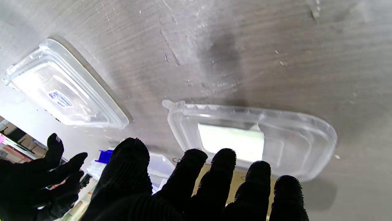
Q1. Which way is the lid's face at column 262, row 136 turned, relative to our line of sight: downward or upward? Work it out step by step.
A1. Normal (right, down, forward): x=-0.36, y=0.69, z=-0.63
Result: Down.

